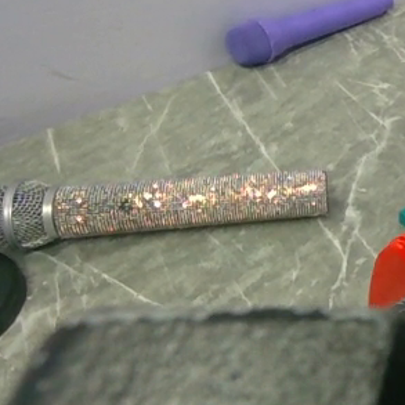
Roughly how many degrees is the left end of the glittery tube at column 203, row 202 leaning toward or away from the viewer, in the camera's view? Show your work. Ends: left column 51, row 214; right column 327, row 192
Axis, right to left (right, down, forward): [-0.99, 0.07, 0.11]
Result: Away by 7°.
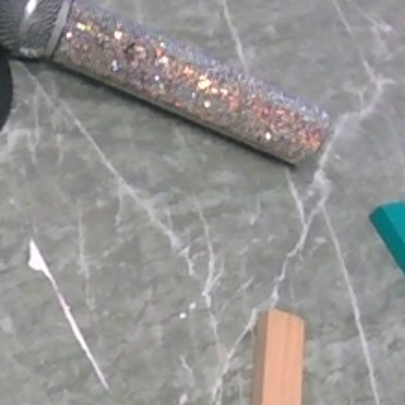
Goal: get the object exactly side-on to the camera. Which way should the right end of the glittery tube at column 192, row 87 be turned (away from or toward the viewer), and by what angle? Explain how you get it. Ends: right column 323, row 144; left column 61, row 31
Axis, left to right (right, down, forward): [0.89, 0.37, 0.28]
Result: Turn it toward the viewer by 13°.
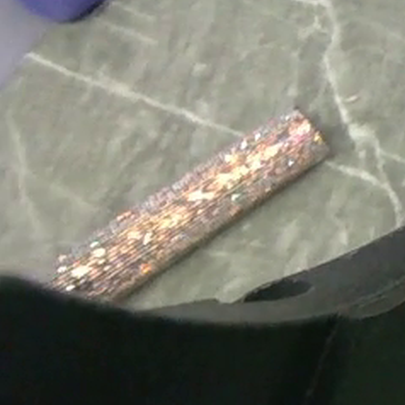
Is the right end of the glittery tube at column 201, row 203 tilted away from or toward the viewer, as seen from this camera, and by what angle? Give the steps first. Ends: right column 313, row 125; left column 65, row 298
Axis, left to right (right, down, forward): [0.77, -0.63, -0.11]
Result: Toward by 6°.
